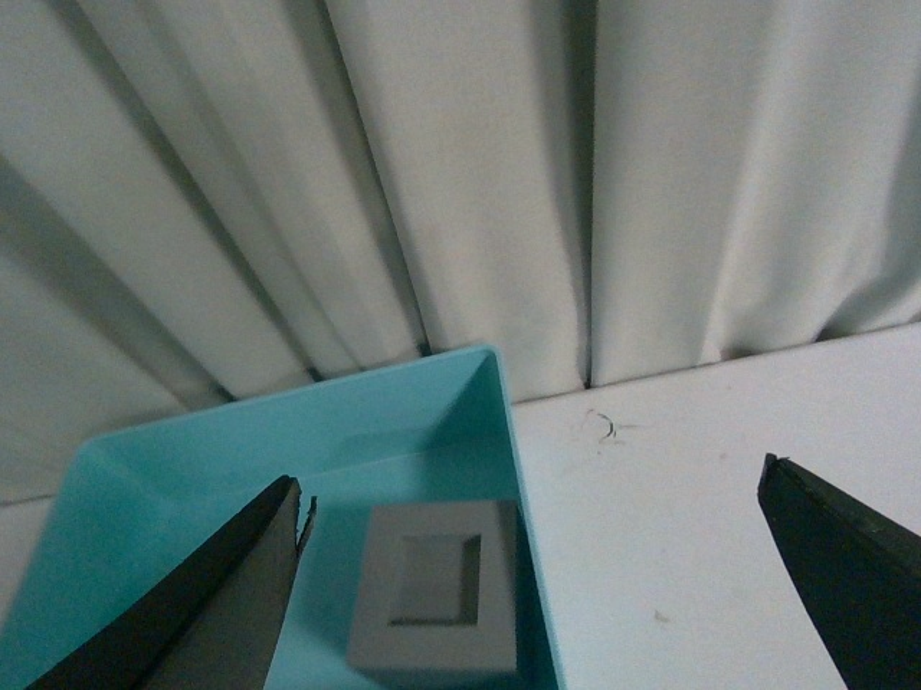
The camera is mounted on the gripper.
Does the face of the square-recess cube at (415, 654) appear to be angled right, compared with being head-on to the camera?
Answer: No.
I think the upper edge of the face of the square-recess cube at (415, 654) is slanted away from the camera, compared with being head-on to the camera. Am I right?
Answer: Yes.
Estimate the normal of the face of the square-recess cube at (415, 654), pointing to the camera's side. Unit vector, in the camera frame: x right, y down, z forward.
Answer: (-0.22, -0.66, -0.72)
